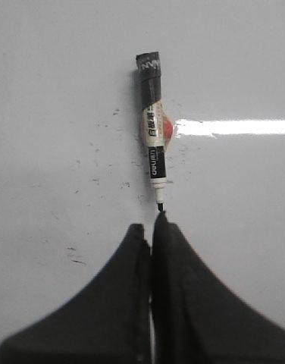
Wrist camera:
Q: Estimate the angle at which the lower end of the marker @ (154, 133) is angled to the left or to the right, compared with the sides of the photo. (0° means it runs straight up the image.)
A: 4 degrees to the right
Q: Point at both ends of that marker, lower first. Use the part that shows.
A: (160, 211) and (148, 52)
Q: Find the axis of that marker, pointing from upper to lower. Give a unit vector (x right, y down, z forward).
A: (0.08, 0.99, 0.11)
